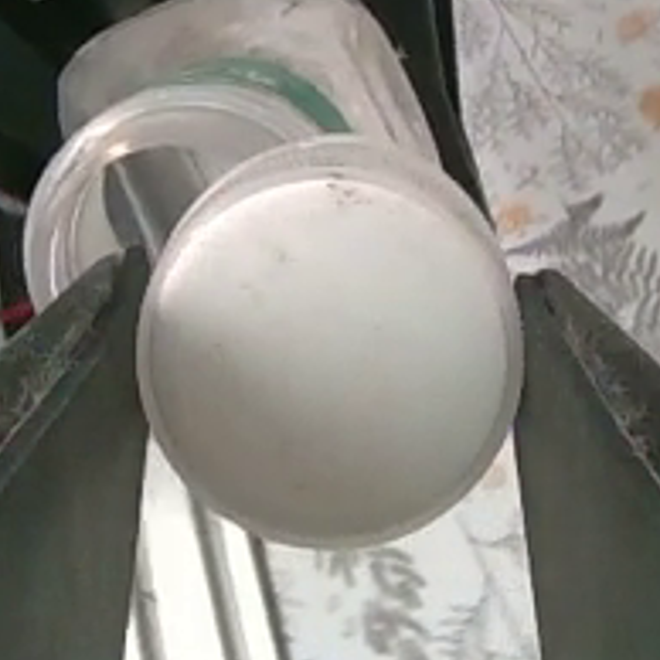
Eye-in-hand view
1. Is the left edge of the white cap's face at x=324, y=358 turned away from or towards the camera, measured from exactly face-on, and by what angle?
4 deg away from the camera
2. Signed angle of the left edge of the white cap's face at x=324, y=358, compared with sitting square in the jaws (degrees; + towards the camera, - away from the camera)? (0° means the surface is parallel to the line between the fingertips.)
-3
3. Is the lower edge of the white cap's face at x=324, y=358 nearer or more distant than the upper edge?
More distant
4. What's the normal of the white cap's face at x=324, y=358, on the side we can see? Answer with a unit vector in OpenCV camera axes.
(-0.07, 0.28, -0.96)
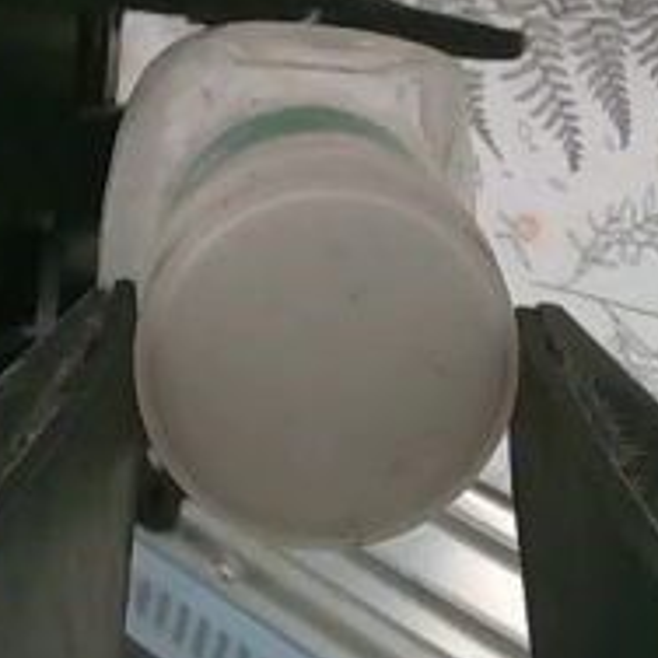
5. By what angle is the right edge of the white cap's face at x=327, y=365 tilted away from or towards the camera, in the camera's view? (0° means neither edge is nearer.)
3 deg away from the camera
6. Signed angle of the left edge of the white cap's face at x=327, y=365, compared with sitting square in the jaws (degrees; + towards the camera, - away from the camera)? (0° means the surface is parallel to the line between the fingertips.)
4
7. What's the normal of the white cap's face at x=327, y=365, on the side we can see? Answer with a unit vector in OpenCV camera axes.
(0.06, 0.34, -0.94)
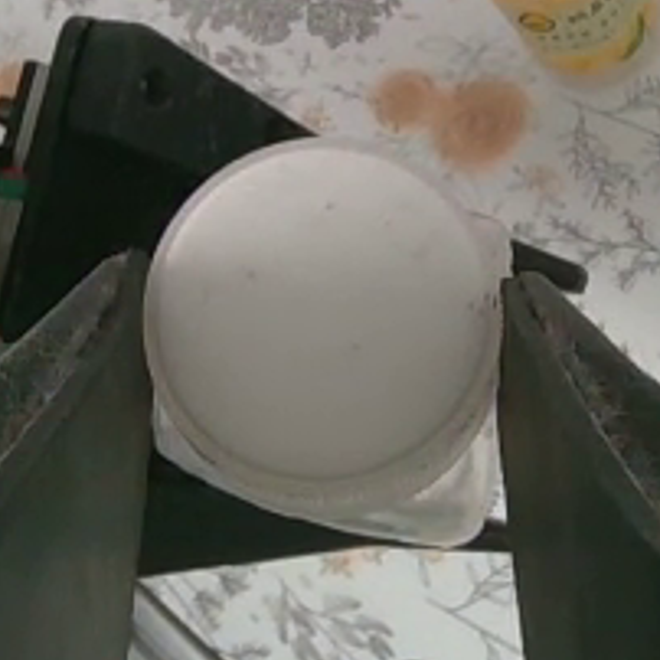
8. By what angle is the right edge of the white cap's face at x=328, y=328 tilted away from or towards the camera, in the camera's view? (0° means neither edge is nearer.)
4 deg towards the camera
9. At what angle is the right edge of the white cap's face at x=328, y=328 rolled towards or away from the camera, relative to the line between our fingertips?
3 deg towards the camera
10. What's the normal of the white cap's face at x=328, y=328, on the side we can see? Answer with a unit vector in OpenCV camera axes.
(-0.07, 0.09, -0.99)
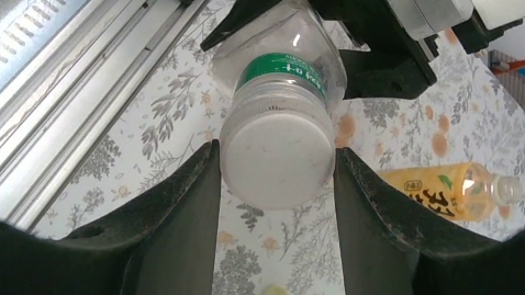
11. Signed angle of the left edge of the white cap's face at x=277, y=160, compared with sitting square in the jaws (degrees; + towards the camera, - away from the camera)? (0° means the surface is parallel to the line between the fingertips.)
2
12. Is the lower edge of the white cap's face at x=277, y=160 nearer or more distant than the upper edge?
More distant
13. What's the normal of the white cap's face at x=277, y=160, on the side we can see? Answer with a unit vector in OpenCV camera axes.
(-0.02, 0.47, -0.88)
